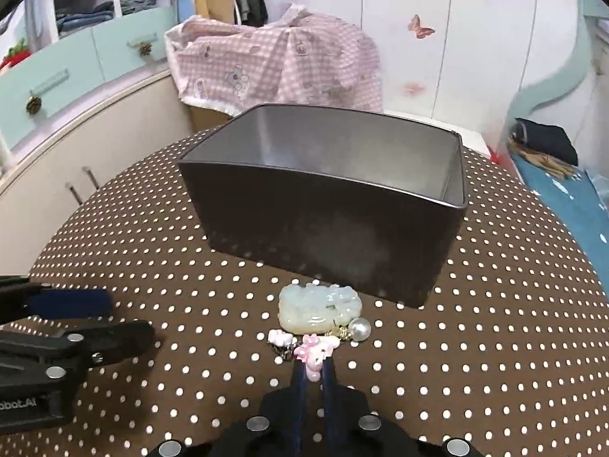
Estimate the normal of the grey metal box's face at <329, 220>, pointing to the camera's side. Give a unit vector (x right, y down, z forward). [-0.38, 0.63, -0.68]
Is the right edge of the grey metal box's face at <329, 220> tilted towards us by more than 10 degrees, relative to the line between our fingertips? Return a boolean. True
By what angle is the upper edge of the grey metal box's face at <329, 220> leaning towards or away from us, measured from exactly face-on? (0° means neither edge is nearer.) Towards us by 40 degrees.
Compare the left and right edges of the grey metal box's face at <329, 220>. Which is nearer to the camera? The right edge.
